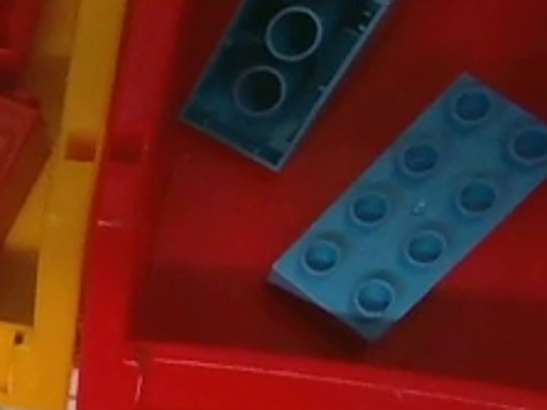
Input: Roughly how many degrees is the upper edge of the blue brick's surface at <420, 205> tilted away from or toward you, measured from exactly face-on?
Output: Away by 18°.
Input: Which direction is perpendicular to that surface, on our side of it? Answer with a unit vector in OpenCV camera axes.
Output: [0.08, -0.31, -0.95]
